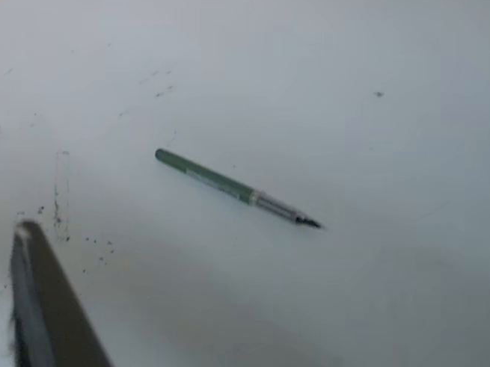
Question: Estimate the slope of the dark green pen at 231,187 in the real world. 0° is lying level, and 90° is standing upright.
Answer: 1°.

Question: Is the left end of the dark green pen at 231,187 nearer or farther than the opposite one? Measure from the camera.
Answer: Farther.

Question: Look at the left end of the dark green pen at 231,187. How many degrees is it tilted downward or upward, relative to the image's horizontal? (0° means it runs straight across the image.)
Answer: 24° up.

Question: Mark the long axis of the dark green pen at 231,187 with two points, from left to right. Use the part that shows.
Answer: 155,152 and 320,227

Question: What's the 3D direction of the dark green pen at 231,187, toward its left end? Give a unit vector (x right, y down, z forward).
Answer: x=-0.91, y=-0.33, z=0.27

